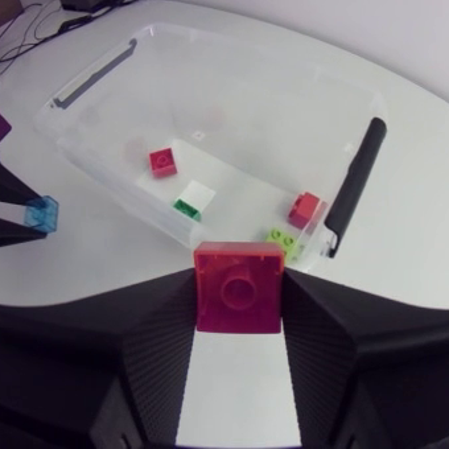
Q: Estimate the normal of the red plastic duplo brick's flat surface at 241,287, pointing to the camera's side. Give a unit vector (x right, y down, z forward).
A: [-0.08, 0.18, -0.98]
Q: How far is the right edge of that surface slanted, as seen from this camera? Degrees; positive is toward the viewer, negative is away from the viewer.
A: 2
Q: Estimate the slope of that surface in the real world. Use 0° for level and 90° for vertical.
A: 36°.
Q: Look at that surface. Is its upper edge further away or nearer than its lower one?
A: Nearer.
